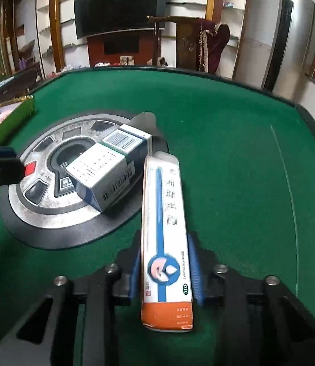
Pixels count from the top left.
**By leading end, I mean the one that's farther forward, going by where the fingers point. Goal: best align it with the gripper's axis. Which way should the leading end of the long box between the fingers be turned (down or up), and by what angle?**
Turn it 34° down.

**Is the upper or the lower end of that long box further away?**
Upper.

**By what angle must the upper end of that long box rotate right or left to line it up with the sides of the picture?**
Turn it 1° right.

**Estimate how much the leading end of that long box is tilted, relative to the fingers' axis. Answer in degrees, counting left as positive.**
2

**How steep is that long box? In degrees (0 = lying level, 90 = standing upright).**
5°.

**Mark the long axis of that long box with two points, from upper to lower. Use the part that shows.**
(x=163, y=151) and (x=167, y=332)

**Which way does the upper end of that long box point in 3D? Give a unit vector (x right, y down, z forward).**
x=0.01, y=-0.72, z=0.70

